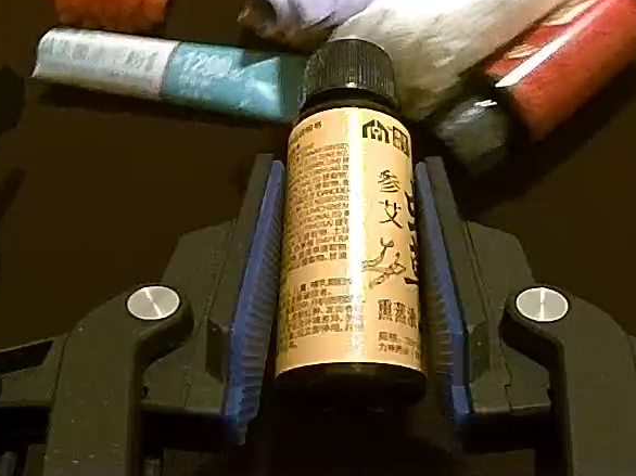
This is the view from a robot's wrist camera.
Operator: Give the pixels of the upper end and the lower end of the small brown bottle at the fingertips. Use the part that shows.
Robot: (x=354, y=39) and (x=348, y=406)
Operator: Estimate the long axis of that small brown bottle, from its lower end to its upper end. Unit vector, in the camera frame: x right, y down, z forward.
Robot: x=0.04, y=-0.89, z=0.46
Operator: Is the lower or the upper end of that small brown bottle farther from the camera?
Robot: The upper end
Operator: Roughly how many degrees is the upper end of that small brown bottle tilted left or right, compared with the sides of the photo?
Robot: 1° right
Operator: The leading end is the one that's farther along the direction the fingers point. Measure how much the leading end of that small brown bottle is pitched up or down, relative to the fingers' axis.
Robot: 29° up
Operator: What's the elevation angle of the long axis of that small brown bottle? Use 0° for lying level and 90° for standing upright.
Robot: 2°
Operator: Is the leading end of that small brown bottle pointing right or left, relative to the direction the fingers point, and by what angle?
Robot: 1° right
